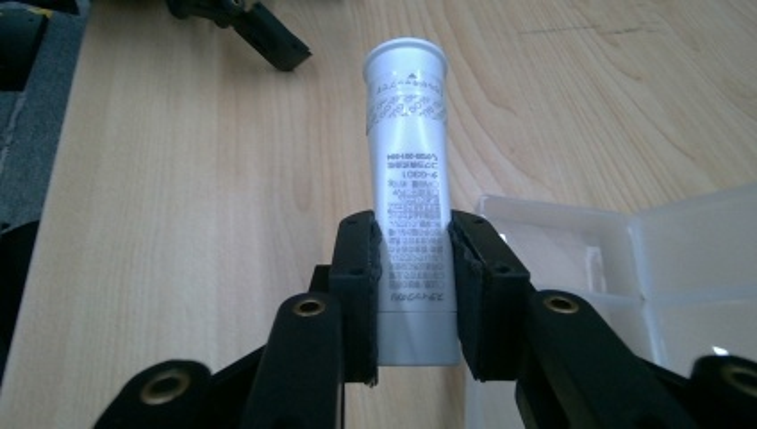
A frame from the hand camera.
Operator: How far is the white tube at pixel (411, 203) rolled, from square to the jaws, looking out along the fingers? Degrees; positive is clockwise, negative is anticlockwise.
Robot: -3
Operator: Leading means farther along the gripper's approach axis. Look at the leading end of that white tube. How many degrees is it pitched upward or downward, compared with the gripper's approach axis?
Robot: upward by 54°
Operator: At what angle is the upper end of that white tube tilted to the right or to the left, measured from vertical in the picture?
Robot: to the left by 4°
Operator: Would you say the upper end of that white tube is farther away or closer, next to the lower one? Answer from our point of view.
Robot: farther away
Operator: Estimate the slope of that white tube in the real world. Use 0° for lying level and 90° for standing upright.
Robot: 9°
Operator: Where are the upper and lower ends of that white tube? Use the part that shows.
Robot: (400, 38) and (422, 365)
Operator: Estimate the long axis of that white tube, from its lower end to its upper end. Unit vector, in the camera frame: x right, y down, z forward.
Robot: x=-0.04, y=-0.95, z=0.31
